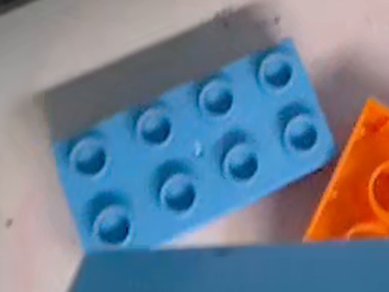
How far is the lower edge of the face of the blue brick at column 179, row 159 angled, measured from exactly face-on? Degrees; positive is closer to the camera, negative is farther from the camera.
6
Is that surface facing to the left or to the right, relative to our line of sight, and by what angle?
0°
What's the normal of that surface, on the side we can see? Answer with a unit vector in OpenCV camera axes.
(0.02, -0.12, -0.99)
